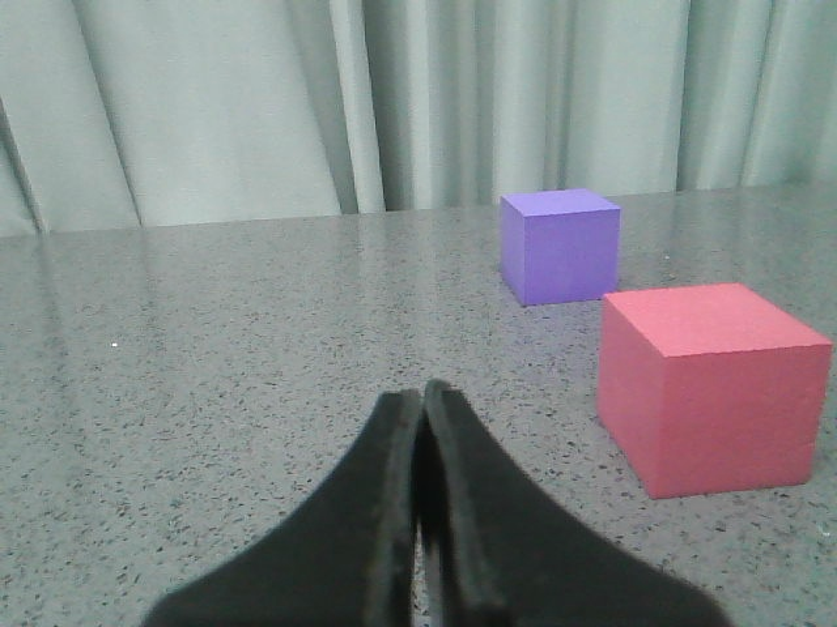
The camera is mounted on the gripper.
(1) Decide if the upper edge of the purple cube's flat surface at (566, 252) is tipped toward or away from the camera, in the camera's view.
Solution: toward
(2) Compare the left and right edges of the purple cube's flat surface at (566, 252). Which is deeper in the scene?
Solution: right
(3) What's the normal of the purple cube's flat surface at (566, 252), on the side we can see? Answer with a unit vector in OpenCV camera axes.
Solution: (0.12, 0.40, -0.91)
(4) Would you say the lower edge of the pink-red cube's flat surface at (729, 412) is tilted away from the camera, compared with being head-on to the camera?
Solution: yes
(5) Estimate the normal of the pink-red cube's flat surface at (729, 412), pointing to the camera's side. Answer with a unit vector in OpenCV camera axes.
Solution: (0.06, 0.39, -0.92)
